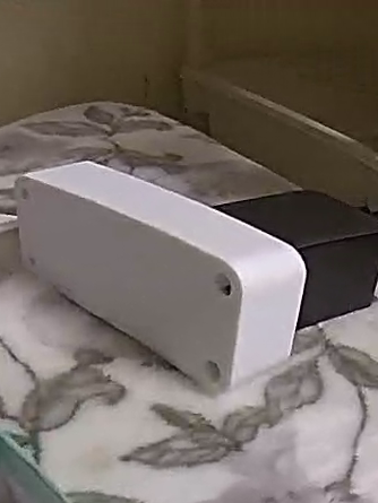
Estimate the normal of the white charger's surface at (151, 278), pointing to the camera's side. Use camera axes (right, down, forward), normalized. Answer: [-0.73, 0.23, -0.65]
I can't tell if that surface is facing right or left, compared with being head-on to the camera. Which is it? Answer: left
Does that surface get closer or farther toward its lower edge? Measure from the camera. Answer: farther
